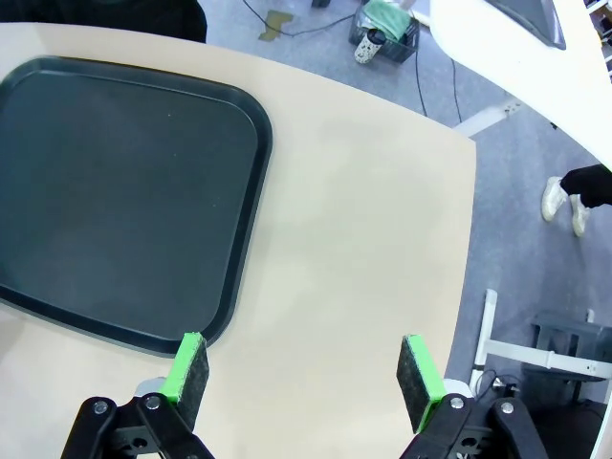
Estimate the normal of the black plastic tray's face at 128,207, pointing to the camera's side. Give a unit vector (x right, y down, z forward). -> [0.24, -0.13, -0.96]
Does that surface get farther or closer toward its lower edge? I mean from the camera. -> Closer
